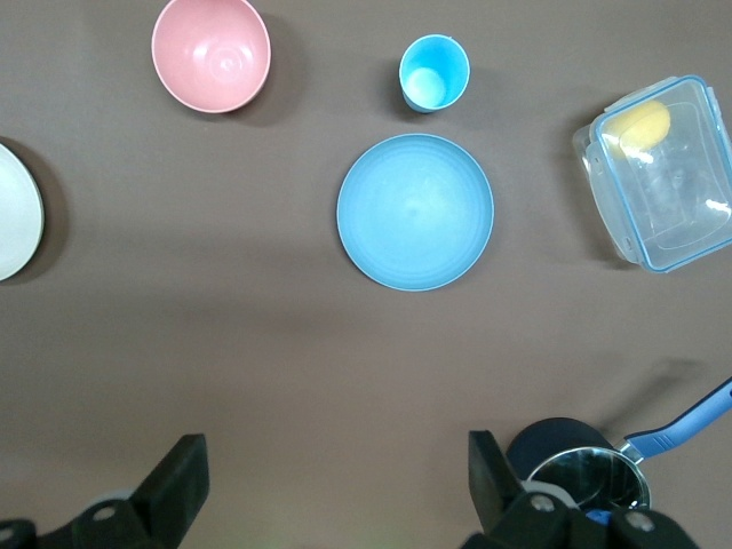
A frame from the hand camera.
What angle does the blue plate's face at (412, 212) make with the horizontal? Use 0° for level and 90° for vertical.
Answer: 1°
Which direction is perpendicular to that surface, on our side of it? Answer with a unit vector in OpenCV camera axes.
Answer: [0.01, 0.14, -0.99]
